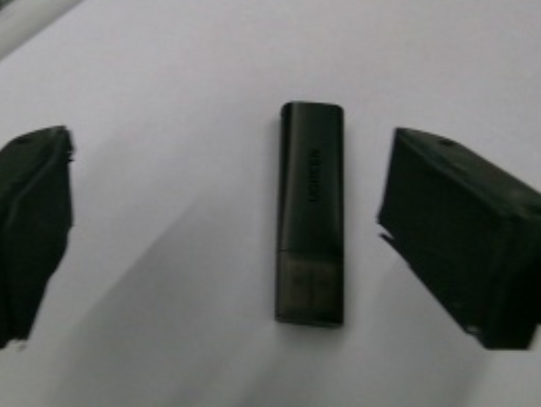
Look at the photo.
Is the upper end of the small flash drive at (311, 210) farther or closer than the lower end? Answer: farther
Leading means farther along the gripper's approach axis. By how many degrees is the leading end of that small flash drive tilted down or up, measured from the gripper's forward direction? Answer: up by 45°
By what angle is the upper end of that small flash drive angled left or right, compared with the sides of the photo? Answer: left by 1°
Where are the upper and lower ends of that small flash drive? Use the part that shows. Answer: (309, 103) and (312, 324)
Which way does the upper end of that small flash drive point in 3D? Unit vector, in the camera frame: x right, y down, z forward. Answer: x=0.03, y=-0.93, z=0.38
